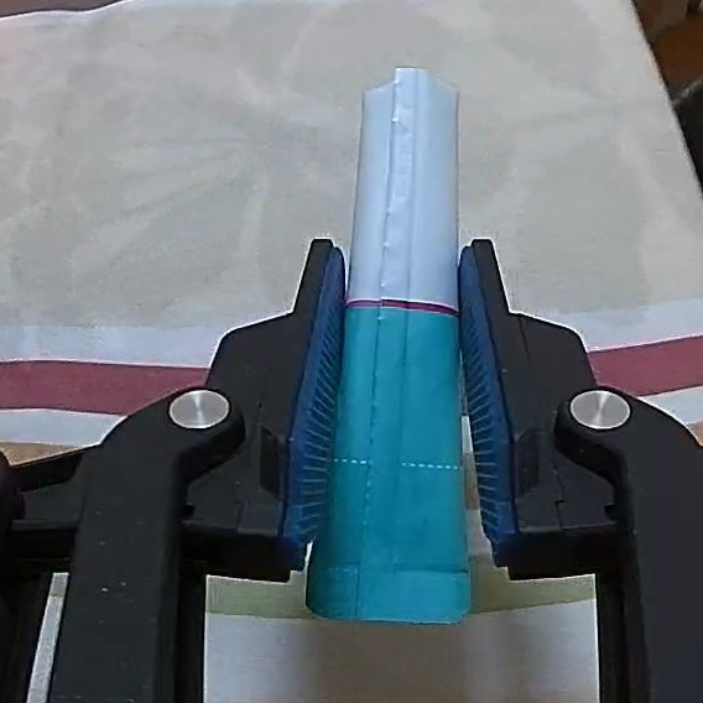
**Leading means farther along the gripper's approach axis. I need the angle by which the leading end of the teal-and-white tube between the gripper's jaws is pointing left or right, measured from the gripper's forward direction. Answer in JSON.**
{"direction": "right", "degrees": 1}

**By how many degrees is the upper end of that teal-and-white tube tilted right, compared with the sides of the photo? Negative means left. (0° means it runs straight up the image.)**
1

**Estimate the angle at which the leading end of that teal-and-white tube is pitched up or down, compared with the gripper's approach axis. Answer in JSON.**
{"direction": "up", "degrees": 32}

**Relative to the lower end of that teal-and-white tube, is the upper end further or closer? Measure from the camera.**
Further.

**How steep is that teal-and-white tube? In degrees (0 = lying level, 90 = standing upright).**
0 degrees.

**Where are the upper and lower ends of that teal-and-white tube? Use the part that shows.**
[406, 68] and [397, 624]

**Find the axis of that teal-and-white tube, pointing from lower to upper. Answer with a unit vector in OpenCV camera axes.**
(0.05, -0.92, 0.39)

